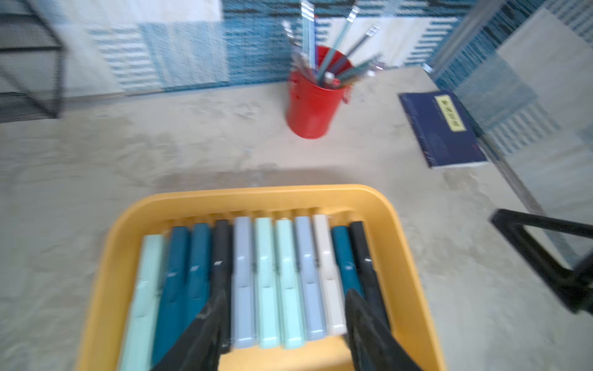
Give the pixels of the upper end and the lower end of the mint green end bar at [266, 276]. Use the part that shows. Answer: [263, 217] and [270, 348]
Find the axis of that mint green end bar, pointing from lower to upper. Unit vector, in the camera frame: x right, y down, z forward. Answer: (-0.11, -0.93, 0.34)
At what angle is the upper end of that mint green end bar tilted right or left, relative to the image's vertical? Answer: Left by 3 degrees.
